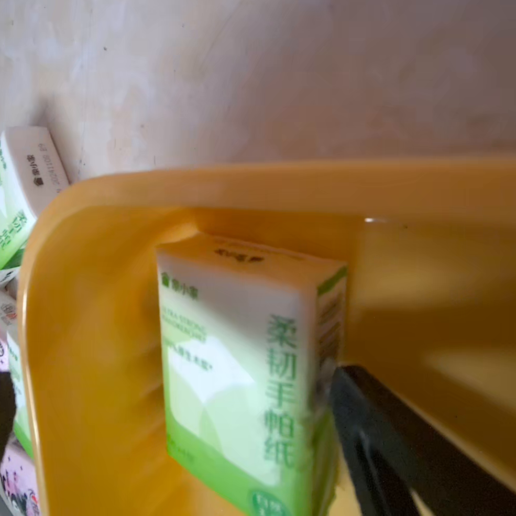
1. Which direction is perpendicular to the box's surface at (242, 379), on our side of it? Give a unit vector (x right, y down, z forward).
x=-0.42, y=0.28, z=-0.86
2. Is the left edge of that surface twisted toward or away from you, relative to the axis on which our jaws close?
away
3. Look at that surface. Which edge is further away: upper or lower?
lower
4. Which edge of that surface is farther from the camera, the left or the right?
left
